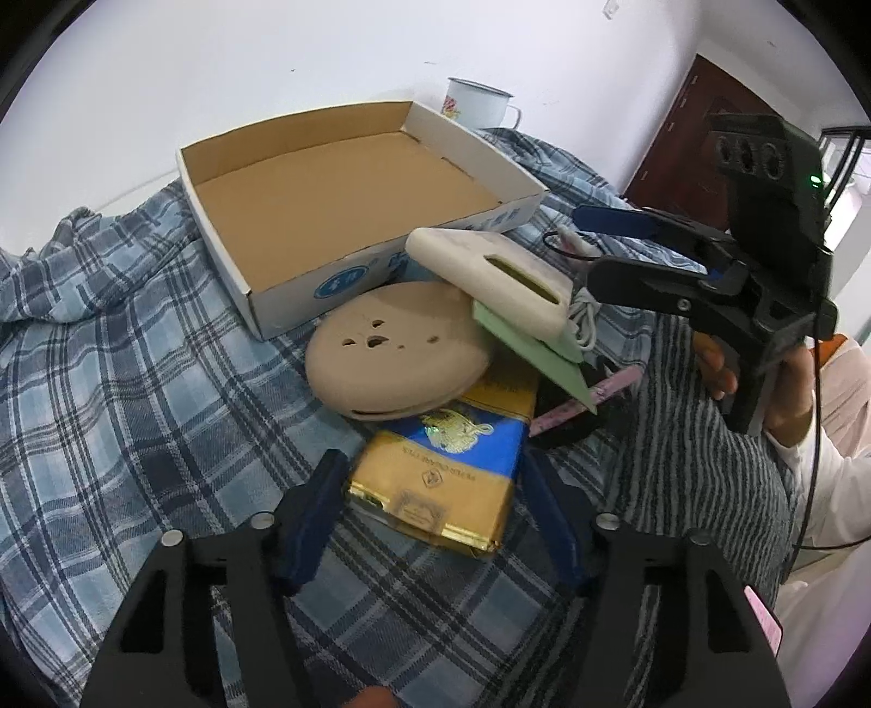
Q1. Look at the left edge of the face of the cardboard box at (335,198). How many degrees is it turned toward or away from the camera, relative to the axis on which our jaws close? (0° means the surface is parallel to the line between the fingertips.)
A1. 15° toward.

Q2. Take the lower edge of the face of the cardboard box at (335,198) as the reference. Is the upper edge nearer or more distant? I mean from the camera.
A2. More distant.

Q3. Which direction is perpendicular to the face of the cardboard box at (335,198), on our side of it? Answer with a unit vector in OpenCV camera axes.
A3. x=0.28, y=-0.49, z=-0.82

